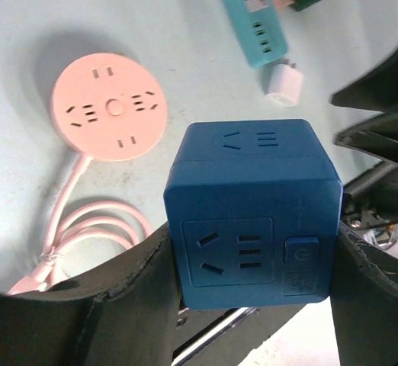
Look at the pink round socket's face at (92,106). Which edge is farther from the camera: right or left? The right edge
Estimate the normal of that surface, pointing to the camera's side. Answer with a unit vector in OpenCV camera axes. x=0.44, y=0.04, z=-0.90
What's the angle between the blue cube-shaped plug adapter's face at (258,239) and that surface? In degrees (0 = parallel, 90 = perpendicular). 39 degrees
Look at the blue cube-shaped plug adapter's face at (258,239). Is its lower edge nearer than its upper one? No
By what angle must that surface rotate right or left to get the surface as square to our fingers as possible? Turn it left by 4 degrees
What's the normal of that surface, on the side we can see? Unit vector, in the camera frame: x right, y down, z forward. x=-0.11, y=0.43, z=-0.90
